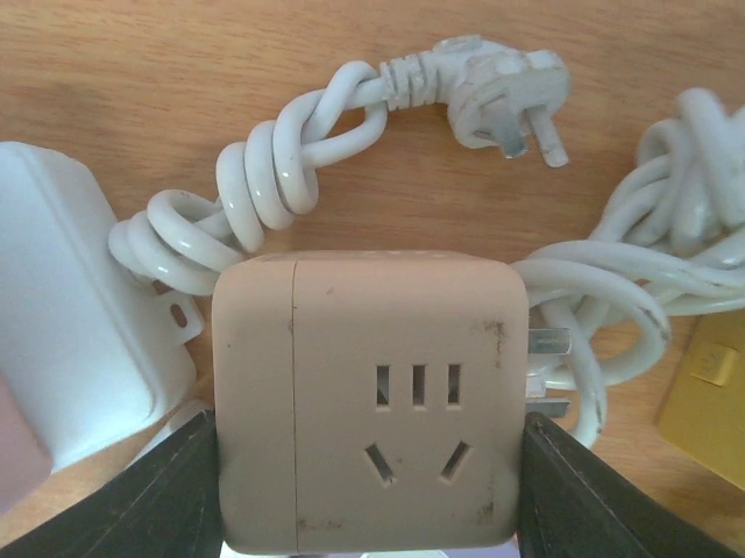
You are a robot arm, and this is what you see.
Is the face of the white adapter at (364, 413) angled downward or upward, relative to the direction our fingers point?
Up.
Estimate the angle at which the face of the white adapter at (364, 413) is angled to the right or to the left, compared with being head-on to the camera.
Right by 1 degree.
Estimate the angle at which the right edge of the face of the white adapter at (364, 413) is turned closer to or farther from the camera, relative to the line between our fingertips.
Farther by 2 degrees.
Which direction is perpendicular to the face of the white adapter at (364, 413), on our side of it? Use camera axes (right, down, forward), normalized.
(0.04, 0.01, -1.00)
